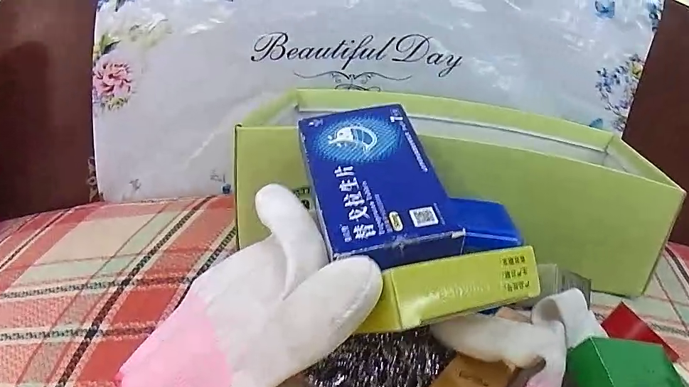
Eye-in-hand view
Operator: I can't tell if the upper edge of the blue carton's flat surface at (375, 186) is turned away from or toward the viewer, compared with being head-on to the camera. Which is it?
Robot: away
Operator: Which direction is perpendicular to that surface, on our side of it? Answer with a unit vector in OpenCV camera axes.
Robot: (-0.04, -0.75, -0.66)
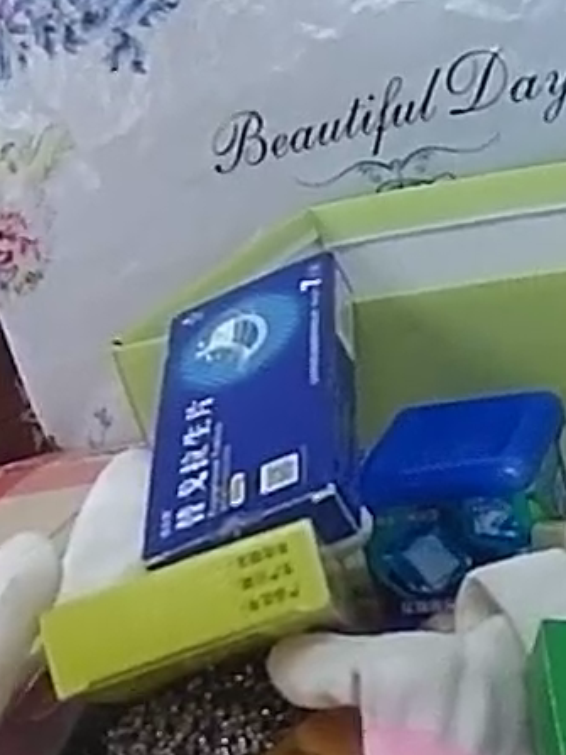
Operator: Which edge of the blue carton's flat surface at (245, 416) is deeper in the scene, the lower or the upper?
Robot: upper
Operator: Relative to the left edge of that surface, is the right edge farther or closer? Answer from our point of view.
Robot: closer
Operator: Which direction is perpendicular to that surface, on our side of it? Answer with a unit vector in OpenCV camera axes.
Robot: (-0.45, -0.71, -0.55)
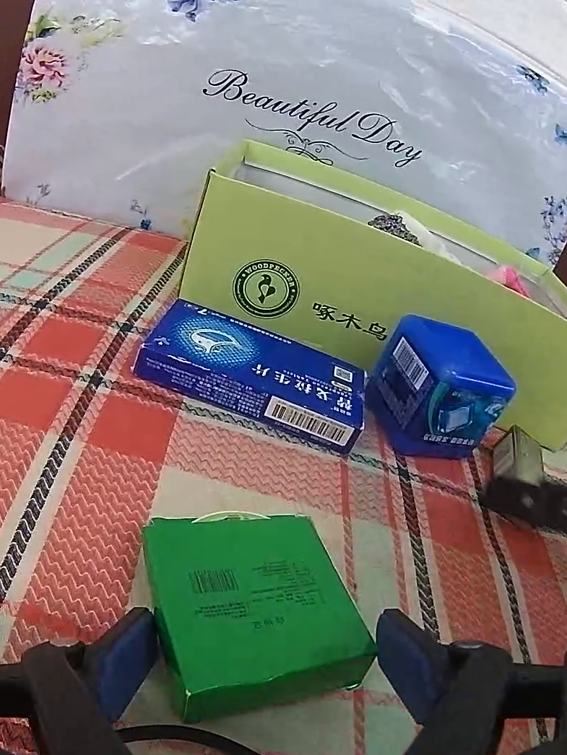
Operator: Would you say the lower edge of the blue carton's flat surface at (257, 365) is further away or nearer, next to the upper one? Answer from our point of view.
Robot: nearer
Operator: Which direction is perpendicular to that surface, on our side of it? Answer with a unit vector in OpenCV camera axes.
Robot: (0.34, -0.77, -0.54)
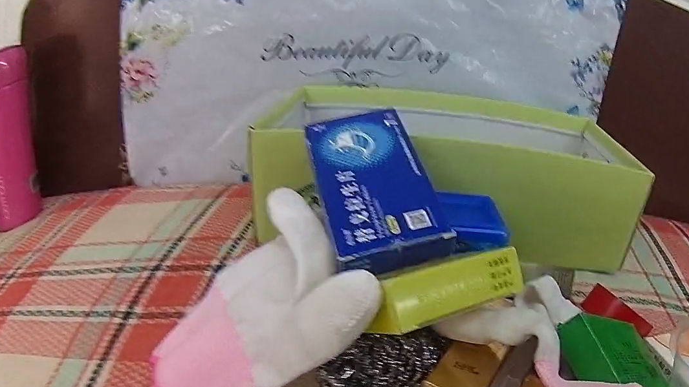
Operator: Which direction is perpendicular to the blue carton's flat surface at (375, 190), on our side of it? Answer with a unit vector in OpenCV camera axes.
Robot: (-0.08, -0.71, -0.70)
